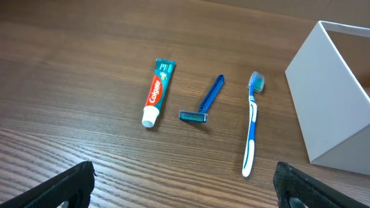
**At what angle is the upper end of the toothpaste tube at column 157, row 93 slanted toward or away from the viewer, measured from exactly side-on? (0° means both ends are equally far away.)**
Away by 45 degrees

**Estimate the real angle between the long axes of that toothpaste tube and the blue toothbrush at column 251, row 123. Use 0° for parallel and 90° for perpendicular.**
10 degrees

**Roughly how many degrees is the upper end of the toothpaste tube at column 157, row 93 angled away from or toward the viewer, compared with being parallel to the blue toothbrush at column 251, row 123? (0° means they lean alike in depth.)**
Away by 4 degrees

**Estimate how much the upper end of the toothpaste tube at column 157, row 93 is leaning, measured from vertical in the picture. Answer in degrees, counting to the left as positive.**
-18

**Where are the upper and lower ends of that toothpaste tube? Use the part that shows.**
column 167, row 59 and column 146, row 127

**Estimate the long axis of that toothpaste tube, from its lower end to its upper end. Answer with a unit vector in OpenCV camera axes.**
(0.12, -0.73, 0.67)

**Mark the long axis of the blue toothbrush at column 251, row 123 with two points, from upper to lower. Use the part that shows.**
column 255, row 71 and column 247, row 177

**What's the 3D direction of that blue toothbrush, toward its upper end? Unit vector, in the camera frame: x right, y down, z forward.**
(0.28, -0.71, 0.64)

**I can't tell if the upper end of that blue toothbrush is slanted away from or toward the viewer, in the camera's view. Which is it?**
Away

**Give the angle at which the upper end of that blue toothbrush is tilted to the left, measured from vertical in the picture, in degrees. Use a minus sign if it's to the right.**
-4

